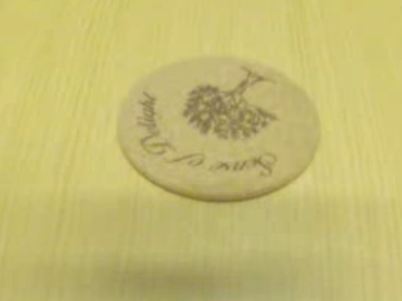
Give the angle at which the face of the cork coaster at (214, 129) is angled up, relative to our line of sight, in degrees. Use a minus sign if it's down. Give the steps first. Normal (right, down, forward): x=0.01, y=-0.63, z=-0.78
Result: 41
